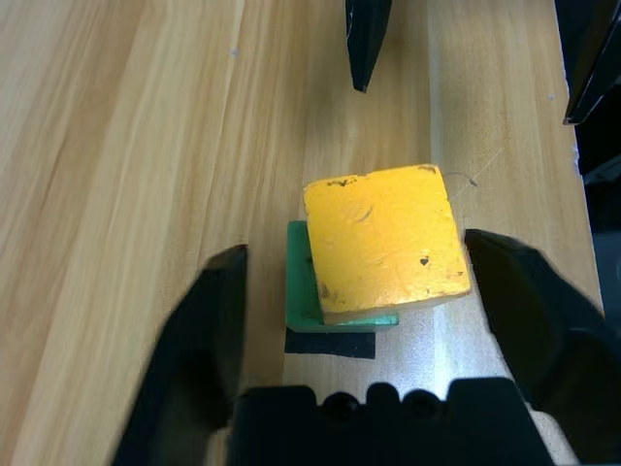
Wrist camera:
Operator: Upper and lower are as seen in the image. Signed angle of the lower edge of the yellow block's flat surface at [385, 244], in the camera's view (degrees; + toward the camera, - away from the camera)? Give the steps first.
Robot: Normal (right, down, forward): (-0.07, -0.30, -0.95)
Result: 16
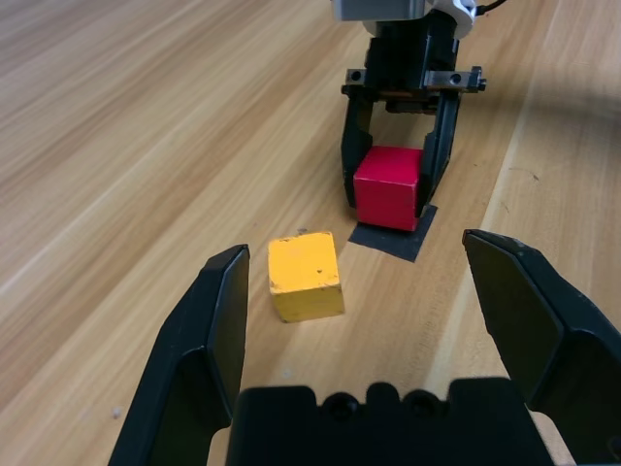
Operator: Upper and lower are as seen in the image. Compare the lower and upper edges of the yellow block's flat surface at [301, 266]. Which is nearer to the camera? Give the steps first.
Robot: Normal (right, down, forward): (-0.11, -0.59, -0.80)
Result: lower
